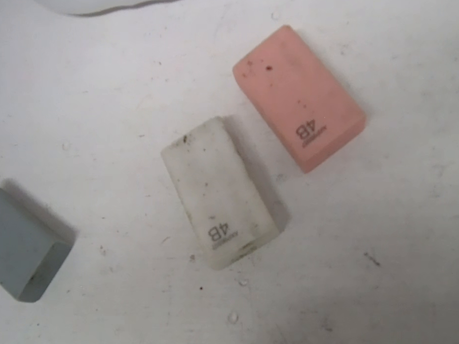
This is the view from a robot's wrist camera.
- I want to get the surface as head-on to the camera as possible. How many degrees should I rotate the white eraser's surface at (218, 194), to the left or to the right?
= turn it right by 20°
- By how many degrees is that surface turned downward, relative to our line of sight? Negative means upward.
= -21
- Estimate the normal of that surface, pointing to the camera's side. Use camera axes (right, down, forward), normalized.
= [-0.28, -0.40, -0.87]
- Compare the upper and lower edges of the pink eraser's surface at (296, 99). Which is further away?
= upper
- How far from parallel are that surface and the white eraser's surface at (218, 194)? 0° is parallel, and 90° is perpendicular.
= 1°
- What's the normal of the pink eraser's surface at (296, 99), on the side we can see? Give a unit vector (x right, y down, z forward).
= [-0.30, -0.39, -0.87]
